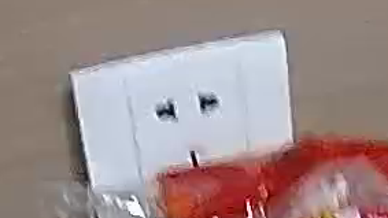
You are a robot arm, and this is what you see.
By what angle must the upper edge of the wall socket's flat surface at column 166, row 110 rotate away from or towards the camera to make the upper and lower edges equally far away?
Turn it 3 degrees away from the camera.
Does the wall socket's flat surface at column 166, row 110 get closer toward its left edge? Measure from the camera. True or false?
True.
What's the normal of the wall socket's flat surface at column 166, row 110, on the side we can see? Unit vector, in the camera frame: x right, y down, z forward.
[0.20, 0.06, -0.98]
